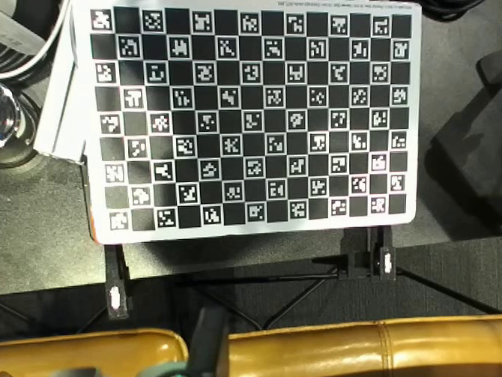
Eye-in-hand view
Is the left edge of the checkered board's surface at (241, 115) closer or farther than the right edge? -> Closer.
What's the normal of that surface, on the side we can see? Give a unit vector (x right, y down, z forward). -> [0.23, 0.06, -0.97]
